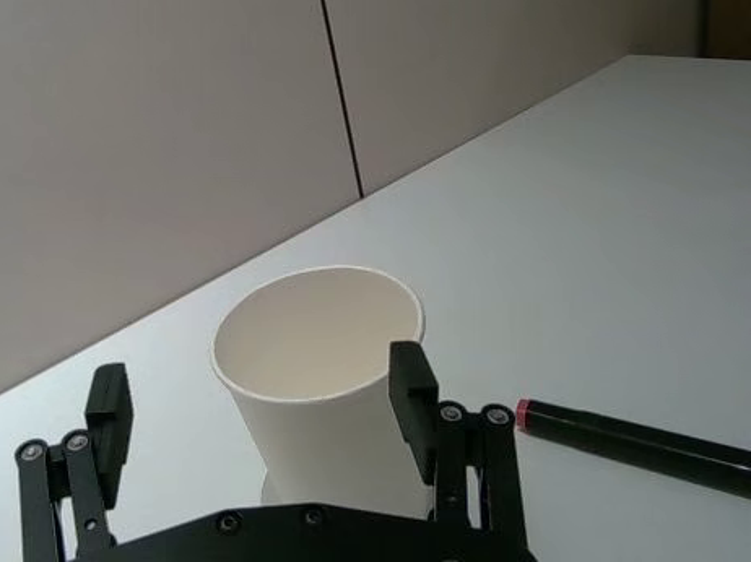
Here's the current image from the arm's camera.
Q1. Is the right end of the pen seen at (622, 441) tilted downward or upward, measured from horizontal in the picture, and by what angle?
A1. downward by 15°

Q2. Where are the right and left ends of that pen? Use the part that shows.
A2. (750, 477) and (516, 412)

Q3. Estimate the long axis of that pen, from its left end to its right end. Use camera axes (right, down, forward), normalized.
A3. (0.94, 0.17, -0.29)

